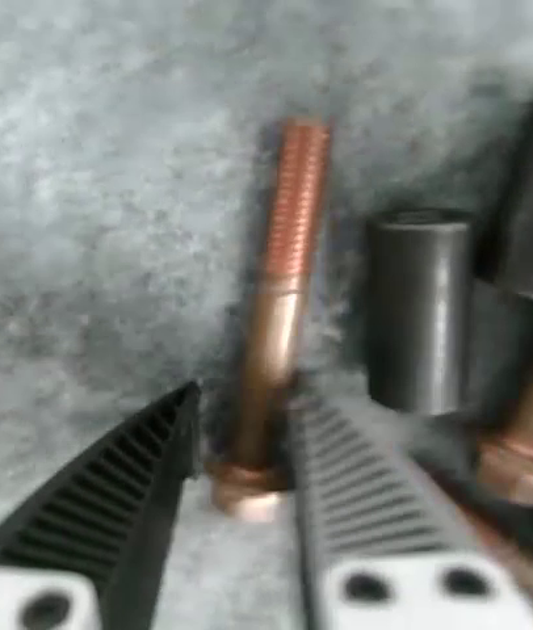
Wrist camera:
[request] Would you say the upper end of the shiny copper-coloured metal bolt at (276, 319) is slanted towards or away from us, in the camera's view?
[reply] Towards
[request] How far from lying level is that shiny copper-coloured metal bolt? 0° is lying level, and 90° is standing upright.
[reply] 1°
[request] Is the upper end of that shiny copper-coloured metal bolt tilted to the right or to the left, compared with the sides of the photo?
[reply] Right
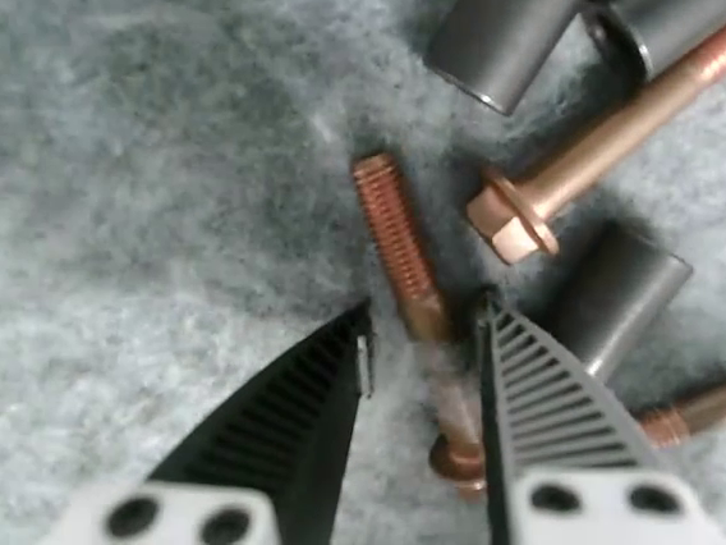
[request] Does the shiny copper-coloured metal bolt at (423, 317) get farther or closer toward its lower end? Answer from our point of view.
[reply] Farther
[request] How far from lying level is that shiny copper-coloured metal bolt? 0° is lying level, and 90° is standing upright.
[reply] 2°
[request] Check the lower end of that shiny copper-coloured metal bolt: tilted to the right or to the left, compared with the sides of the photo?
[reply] Right
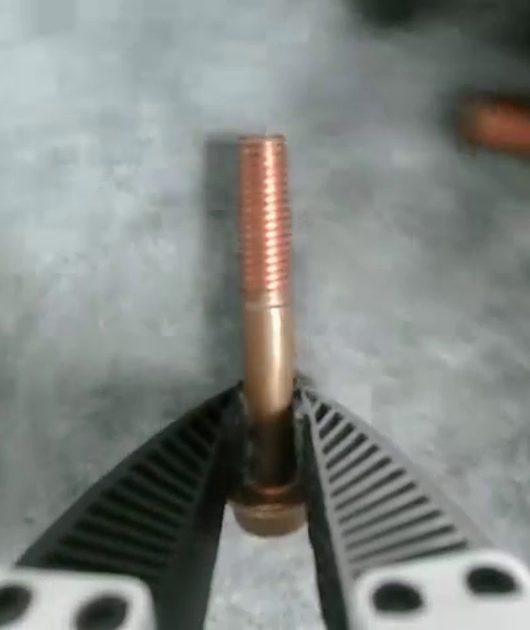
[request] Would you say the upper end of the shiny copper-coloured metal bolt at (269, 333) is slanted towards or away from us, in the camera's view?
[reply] Towards
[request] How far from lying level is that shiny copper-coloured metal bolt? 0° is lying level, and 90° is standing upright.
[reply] 9°
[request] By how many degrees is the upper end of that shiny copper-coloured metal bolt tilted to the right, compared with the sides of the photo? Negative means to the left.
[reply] -1
